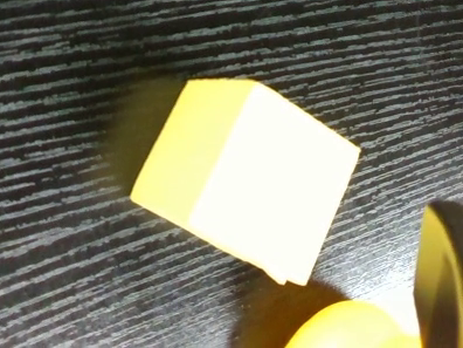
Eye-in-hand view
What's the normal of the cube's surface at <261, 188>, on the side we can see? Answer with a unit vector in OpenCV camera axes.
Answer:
x=0.49, y=0.13, z=-0.86
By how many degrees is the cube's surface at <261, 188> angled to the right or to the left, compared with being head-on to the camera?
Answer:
32 deg right.
